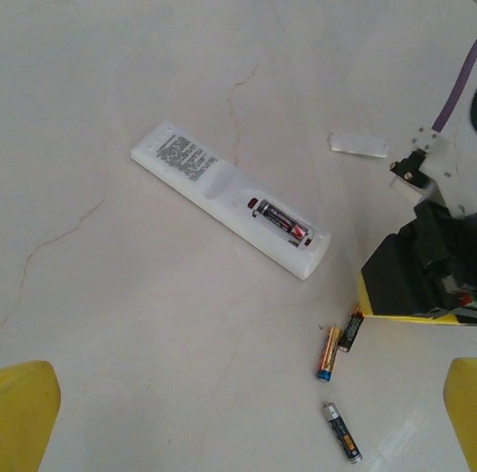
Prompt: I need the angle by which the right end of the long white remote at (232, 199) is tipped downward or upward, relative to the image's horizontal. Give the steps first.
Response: Ends: right (319, 261); left (142, 135)
Result: 35 deg downward.

